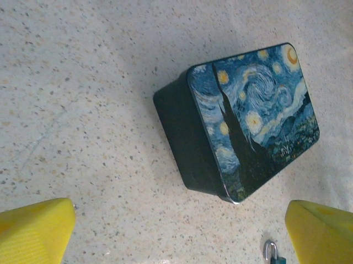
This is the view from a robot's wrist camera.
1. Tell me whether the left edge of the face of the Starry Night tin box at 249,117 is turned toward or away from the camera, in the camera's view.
toward
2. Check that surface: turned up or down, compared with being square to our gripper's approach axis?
up
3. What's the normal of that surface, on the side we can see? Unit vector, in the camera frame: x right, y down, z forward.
x=0.49, y=-0.09, z=-0.87
